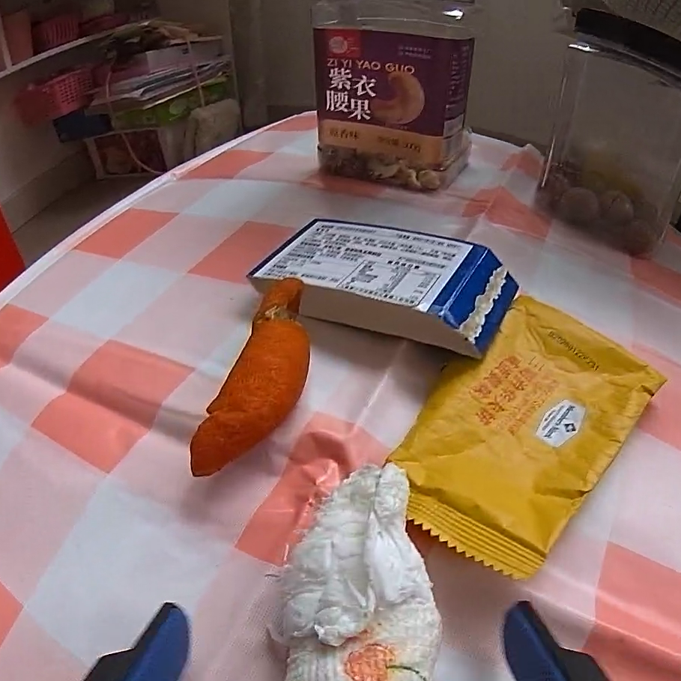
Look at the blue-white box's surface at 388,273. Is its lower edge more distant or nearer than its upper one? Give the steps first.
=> Normal (right, down, forward): x=-0.15, y=-0.75, z=-0.64
Result: Nearer.
